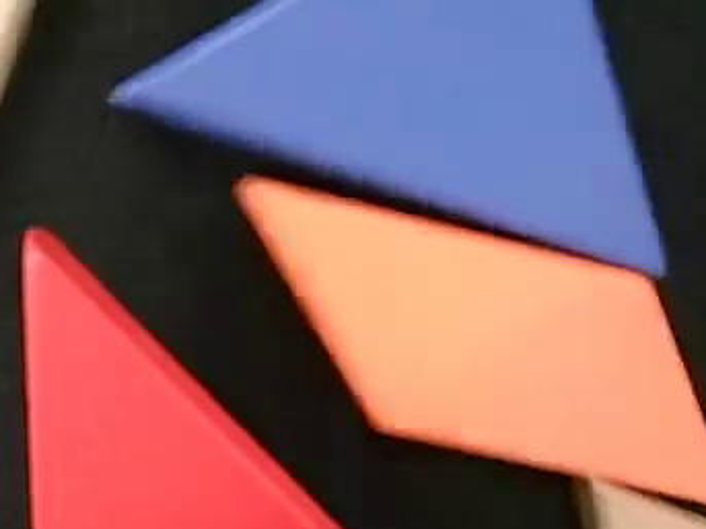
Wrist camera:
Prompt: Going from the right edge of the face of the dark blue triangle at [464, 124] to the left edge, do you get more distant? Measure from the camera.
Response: No.

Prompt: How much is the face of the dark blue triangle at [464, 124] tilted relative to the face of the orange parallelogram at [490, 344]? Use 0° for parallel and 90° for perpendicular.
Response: 2 degrees.

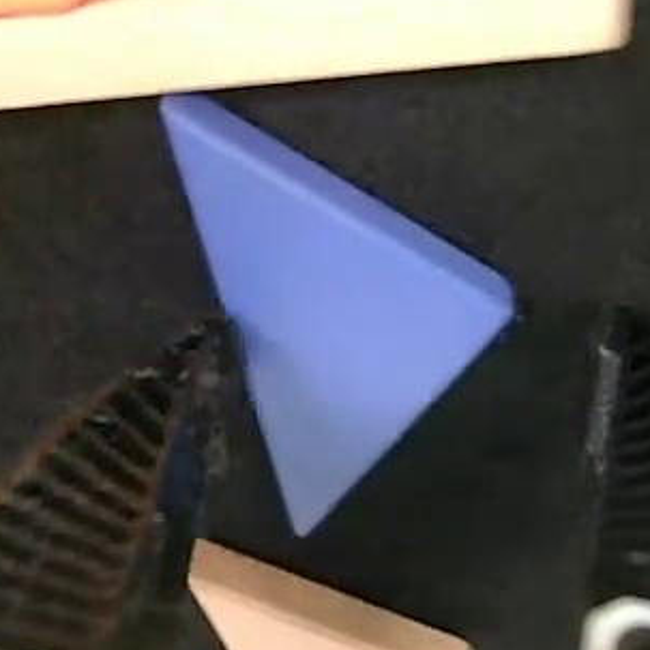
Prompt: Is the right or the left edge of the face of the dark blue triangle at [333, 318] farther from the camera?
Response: The left edge.

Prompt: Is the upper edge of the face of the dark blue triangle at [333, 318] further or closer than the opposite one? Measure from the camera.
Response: Closer.

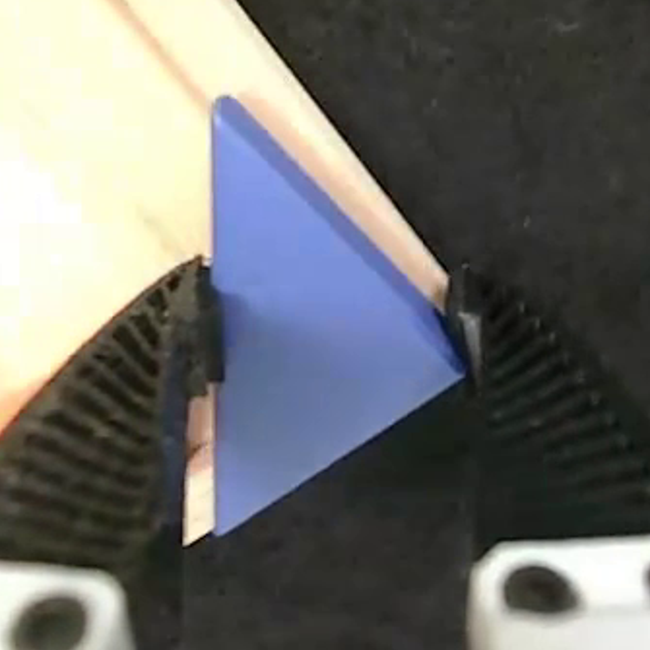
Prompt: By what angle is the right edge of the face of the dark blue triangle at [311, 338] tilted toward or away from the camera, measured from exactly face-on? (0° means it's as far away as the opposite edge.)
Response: Toward the camera by 8 degrees.

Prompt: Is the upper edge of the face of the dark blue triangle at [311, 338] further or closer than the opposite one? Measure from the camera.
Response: Closer.

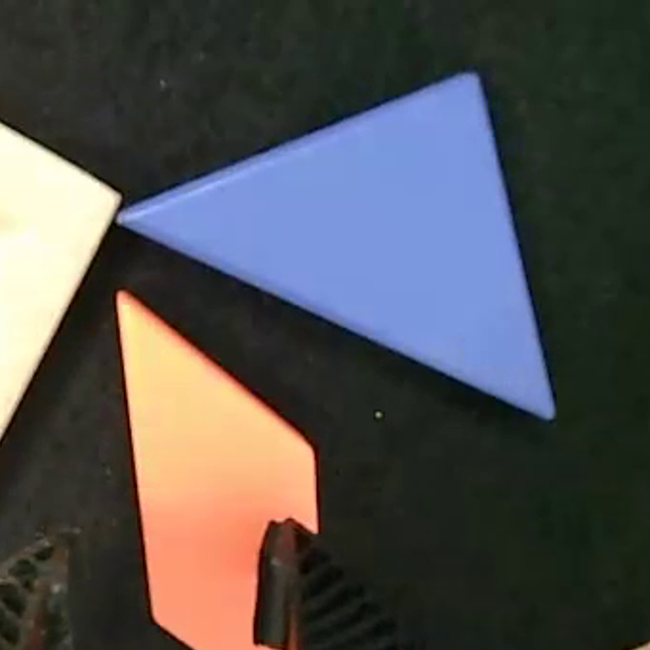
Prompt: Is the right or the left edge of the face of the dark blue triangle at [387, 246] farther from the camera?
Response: The right edge.

